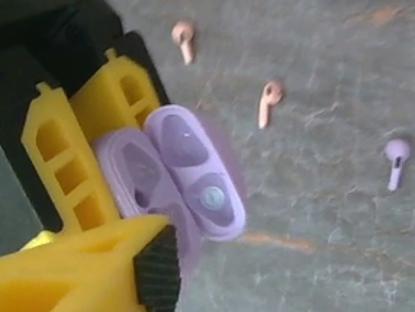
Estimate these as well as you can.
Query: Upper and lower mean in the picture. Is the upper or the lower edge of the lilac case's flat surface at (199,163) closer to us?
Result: upper
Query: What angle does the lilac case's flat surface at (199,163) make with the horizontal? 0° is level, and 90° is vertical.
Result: 28°
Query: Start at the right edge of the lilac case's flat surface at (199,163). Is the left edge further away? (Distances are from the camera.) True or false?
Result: true
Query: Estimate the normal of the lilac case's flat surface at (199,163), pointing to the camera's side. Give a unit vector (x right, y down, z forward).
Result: (-0.14, 0.25, -0.96)
